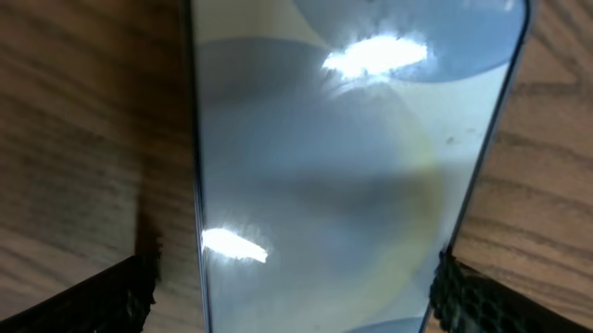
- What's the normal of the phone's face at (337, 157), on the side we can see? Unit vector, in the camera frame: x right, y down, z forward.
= [0.07, 0.38, -0.92]
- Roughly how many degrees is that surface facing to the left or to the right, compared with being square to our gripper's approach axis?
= Right by 4 degrees
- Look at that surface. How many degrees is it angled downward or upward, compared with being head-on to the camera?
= Down by 21 degrees
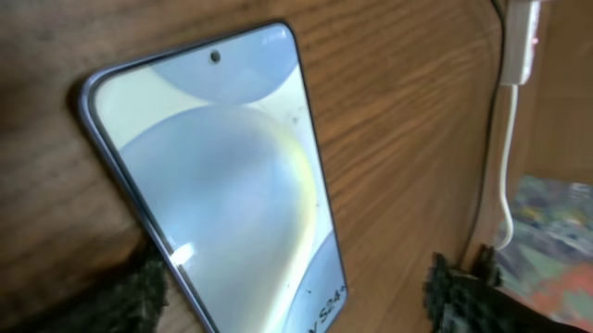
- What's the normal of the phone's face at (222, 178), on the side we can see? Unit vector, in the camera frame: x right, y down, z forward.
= [0.72, 0.20, -0.66]
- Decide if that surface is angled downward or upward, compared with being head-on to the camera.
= Down
